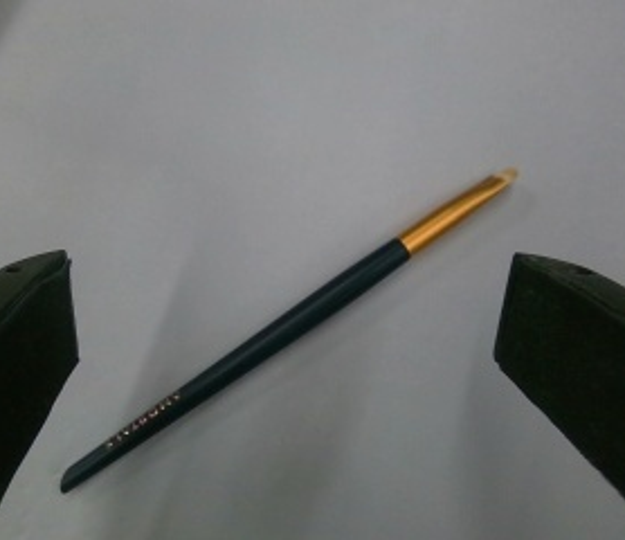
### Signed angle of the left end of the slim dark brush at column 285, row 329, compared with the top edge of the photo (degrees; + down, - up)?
35

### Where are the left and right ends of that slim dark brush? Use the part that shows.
column 59, row 485 and column 512, row 170

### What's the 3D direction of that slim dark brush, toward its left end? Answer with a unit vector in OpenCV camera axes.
(-0.80, 0.56, -0.21)

